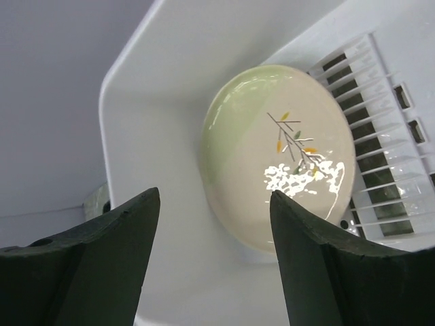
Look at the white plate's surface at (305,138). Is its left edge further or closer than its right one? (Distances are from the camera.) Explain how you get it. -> Normal (right, down, forward): x=-0.70, y=0.15, z=-0.70
Result: further
